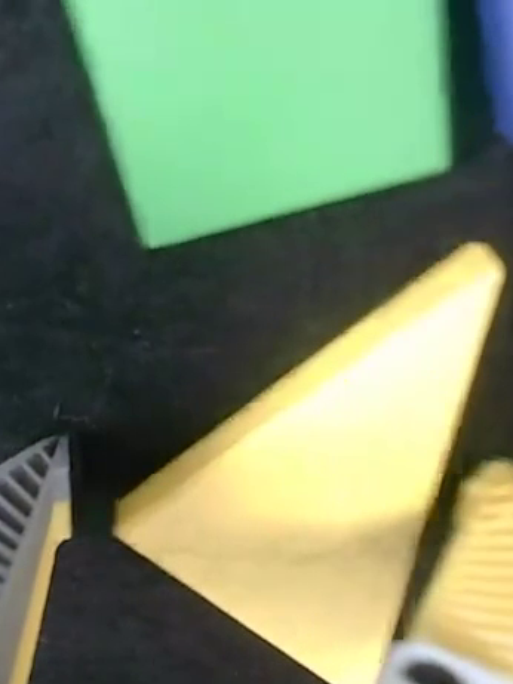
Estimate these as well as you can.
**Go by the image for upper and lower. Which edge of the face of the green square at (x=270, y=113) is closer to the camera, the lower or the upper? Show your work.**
Normal (right, down, forward): [0.06, 0.49, -0.87]
Result: the upper edge

